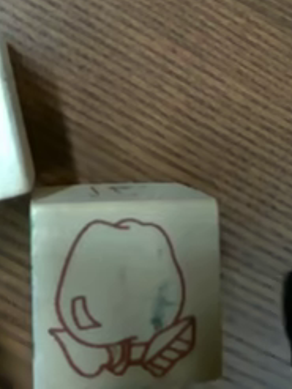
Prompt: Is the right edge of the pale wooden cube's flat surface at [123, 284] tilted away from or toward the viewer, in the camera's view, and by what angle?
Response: Away from the viewer by 7 degrees

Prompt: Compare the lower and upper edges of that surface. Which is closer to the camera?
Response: The upper edge

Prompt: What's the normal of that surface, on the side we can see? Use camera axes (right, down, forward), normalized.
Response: (0.15, 0.13, -0.98)

